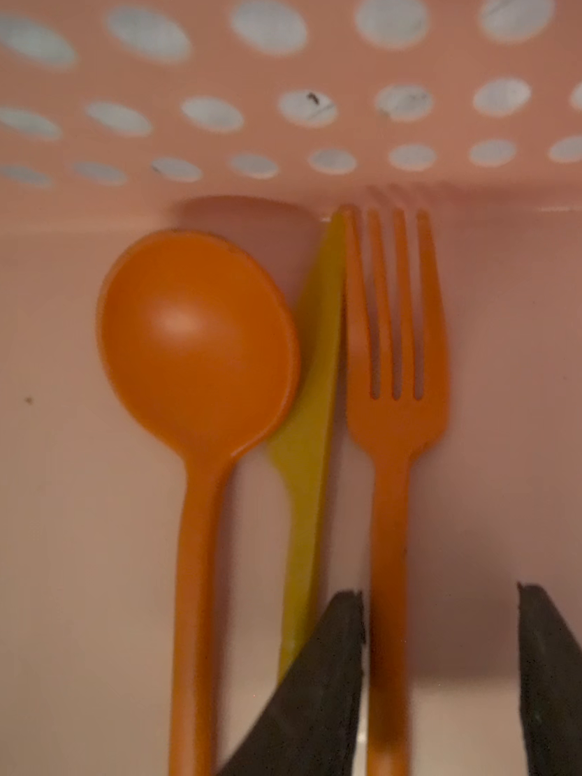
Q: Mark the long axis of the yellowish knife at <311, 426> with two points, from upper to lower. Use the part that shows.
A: <330, 213> and <290, 675>
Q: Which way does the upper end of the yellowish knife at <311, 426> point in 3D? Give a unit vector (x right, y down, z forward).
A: [0.08, -1.00, -0.06]
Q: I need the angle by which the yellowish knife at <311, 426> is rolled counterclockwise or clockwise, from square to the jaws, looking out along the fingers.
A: CW by 6 degrees
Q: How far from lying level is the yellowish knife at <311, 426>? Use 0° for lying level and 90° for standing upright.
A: 0 degrees
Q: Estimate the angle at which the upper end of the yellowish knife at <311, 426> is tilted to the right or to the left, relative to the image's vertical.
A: right by 5 degrees
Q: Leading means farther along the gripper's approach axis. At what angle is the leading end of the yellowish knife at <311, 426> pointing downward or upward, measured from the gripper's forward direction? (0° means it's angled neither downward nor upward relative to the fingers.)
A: up by 60 degrees
